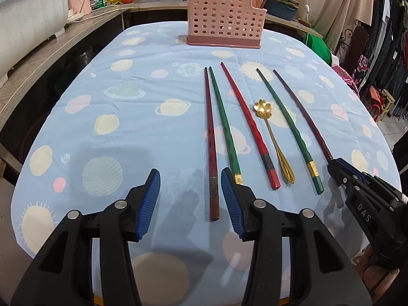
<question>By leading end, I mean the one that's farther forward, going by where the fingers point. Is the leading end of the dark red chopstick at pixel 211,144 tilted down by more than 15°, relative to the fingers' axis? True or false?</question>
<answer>false</answer>
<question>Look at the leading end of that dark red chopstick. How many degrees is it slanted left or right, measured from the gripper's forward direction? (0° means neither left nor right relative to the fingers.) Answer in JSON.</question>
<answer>{"direction": "right", "degrees": 2}</answer>
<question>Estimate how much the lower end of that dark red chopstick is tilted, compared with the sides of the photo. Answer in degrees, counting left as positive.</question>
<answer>-3</answer>
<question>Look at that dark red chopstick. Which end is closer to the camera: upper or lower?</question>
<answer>lower</answer>
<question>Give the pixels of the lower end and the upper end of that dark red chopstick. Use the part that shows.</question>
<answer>214,221 and 205,67</answer>
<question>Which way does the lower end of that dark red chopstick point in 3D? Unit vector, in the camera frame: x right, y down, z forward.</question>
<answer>(0.02, 0.85, -0.53)</answer>
